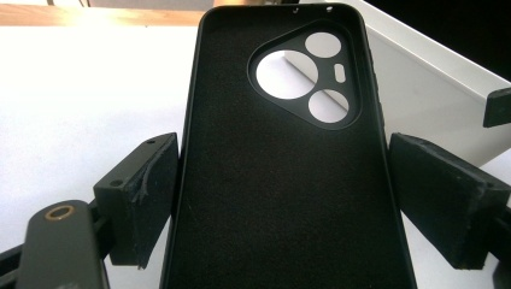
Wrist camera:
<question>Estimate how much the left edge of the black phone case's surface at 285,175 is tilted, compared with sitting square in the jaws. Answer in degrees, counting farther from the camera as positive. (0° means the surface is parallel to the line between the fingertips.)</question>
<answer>1</answer>
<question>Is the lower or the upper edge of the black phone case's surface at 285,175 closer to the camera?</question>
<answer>lower</answer>
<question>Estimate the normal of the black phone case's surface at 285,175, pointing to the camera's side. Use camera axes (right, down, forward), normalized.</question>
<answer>(-0.01, -0.43, -0.90)</answer>
